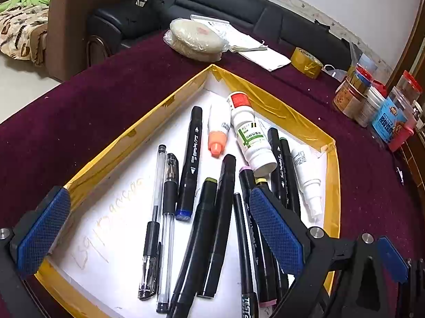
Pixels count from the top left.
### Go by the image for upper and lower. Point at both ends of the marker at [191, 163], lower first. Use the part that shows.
[182, 220] and [198, 106]

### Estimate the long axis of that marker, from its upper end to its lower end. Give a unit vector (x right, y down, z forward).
x=-0.04, y=0.78, z=-0.62

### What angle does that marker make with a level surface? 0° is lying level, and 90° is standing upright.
1 degree

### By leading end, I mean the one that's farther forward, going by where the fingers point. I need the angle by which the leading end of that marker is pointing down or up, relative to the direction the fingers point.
up by 29 degrees

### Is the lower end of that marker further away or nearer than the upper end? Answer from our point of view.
nearer

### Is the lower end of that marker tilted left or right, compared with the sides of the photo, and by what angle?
left by 8 degrees

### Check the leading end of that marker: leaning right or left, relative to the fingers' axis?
right

